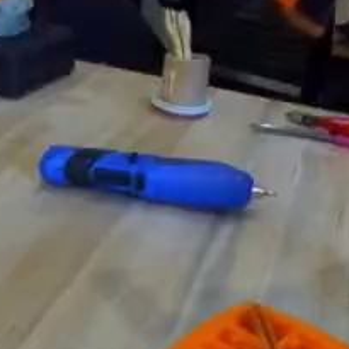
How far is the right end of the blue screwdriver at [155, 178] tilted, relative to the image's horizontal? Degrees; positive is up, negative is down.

-9

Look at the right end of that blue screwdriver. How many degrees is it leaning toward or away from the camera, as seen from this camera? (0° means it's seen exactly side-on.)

Toward by 8 degrees.

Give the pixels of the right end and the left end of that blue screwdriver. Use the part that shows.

[272, 196] and [40, 161]

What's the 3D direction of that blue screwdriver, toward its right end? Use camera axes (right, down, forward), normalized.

x=0.98, y=0.16, z=-0.10

